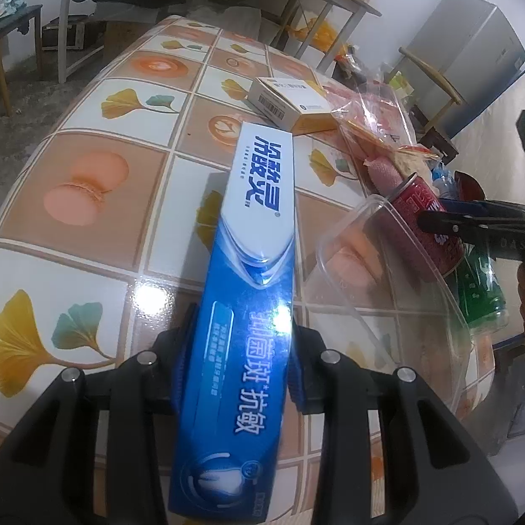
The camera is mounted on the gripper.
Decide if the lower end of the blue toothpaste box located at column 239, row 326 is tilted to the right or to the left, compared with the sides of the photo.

left

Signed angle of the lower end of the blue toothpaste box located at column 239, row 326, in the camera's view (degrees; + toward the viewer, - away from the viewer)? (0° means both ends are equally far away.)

36

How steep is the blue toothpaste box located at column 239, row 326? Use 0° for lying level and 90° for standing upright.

2 degrees

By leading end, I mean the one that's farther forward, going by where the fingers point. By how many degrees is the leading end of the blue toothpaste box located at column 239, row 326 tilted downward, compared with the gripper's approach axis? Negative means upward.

-39

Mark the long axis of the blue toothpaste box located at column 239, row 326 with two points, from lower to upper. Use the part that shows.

column 201, row 519 and column 273, row 126

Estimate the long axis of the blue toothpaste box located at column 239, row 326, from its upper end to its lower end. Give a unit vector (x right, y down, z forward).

(-0.12, 0.83, -0.54)

